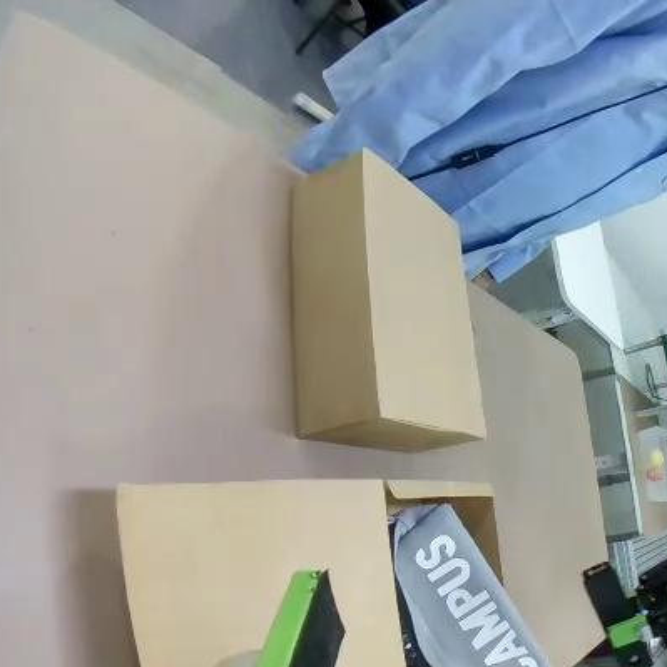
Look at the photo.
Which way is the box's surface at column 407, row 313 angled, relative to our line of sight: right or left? right
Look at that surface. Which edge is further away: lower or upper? the upper edge
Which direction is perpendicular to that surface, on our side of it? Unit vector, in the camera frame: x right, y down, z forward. (0.75, -0.26, -0.61)
